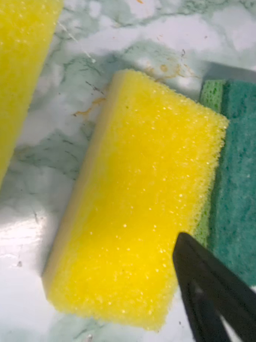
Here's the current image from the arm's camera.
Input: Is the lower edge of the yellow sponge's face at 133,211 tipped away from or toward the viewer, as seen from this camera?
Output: Away.
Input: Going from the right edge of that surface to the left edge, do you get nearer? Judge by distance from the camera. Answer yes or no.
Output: Yes.
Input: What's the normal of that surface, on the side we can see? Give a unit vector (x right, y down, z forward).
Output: [0.55, 0.25, -0.80]
